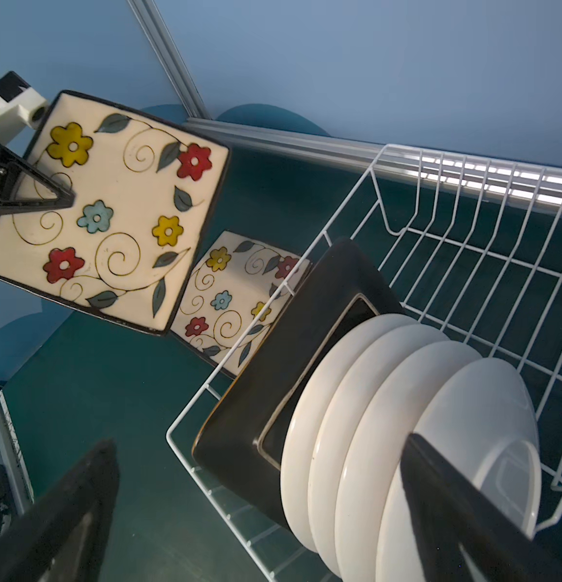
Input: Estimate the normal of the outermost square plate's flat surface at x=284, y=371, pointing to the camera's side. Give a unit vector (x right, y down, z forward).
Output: [0.27, -0.10, -0.96]
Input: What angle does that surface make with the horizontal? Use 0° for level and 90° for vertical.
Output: 43 deg
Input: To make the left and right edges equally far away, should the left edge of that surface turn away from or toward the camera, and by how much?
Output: Turn it away from the camera by 16 deg
